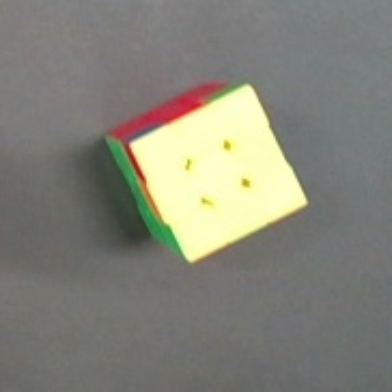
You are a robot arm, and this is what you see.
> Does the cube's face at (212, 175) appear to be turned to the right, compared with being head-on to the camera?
Yes.
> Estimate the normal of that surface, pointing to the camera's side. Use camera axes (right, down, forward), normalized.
[0.28, 0.14, -0.95]
